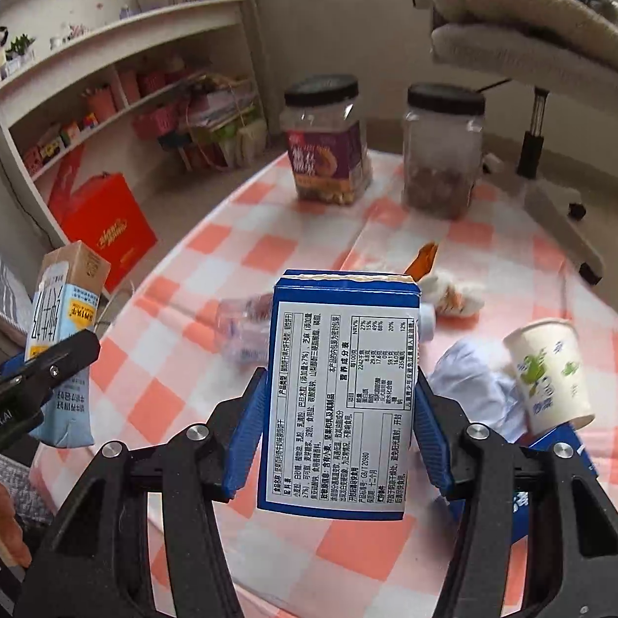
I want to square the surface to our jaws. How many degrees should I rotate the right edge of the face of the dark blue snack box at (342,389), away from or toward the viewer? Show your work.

Normal (right, down, forward): x=-0.17, y=-0.21, z=-0.96
Line between the fingertips: x=1.00, y=0.00, z=-0.10
Result: turn it away from the viewer by 4°

